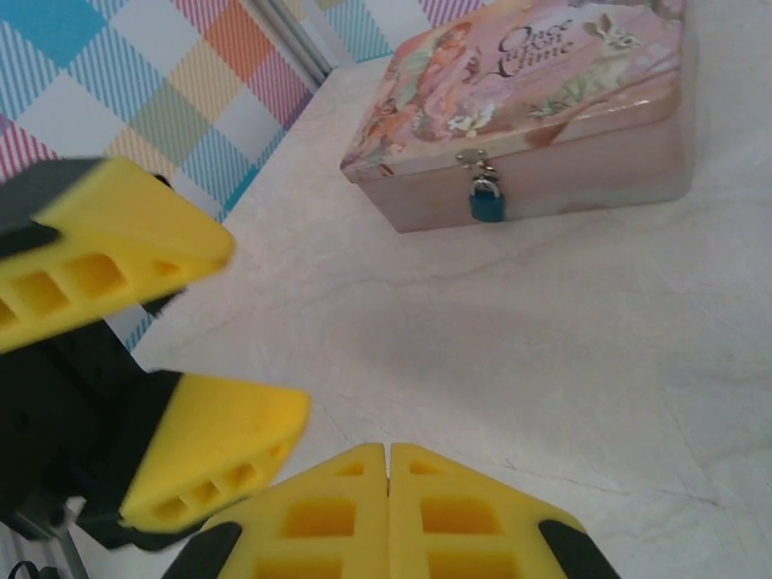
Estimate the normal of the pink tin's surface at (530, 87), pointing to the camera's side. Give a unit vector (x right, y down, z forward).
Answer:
[-0.53, -0.52, -0.66]
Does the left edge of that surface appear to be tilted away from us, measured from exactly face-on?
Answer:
Yes.
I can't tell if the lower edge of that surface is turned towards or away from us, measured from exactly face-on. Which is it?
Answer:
Towards.
